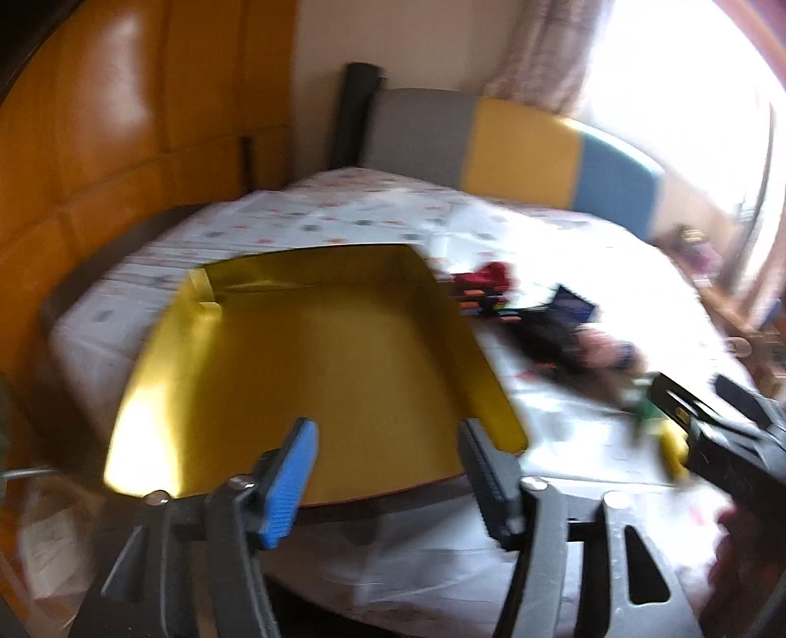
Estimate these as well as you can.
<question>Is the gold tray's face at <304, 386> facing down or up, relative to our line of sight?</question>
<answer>up</answer>
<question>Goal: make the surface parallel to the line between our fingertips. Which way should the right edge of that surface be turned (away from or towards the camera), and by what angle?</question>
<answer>turn it towards the camera by 4°</answer>
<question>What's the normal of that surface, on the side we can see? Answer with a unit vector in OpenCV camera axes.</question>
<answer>[0.09, -0.78, -0.62]</answer>
